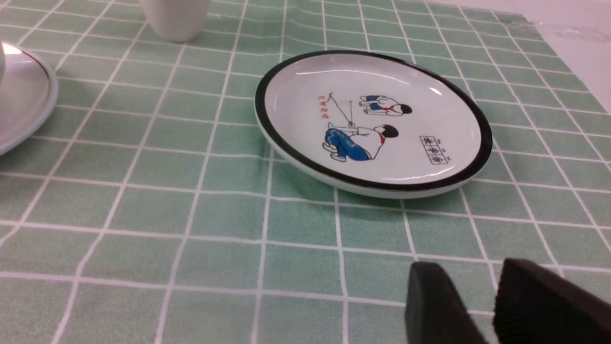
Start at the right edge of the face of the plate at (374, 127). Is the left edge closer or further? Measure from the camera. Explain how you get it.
Normal (right, down, forward): (0.12, -0.71, -0.69)
Result: Closer.

